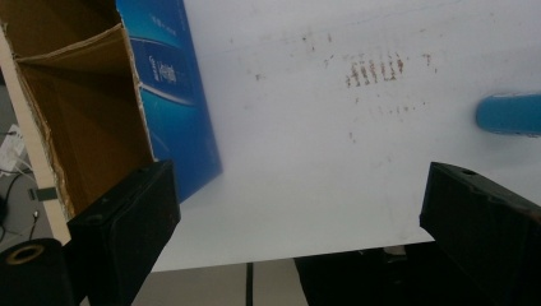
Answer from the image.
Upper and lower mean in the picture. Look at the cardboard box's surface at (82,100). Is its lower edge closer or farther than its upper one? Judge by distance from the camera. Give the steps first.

Normal (right, down, forward): x=0.97, y=-0.20, z=-0.15
Result: closer

